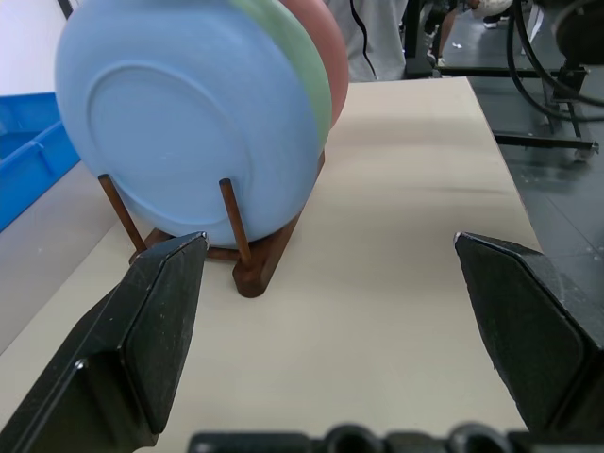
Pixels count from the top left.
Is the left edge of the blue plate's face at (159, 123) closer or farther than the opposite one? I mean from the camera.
Farther
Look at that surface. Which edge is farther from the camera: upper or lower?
Lower
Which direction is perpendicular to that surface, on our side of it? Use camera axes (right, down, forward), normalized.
[-0.23, 0.63, -0.74]
